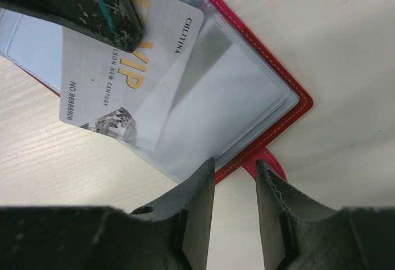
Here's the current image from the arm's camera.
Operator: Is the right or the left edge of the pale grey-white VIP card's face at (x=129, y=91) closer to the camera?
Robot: the right edge
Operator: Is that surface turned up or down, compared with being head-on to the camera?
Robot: down
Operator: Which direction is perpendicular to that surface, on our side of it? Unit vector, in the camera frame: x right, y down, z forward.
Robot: [-0.10, 0.54, -0.83]
